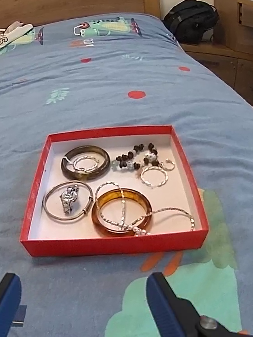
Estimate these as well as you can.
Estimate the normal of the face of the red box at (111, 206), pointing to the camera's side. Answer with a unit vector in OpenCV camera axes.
(-0.03, -0.75, -0.66)
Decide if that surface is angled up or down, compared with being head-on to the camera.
up
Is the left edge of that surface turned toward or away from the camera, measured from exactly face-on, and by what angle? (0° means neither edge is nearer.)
5 degrees away from the camera
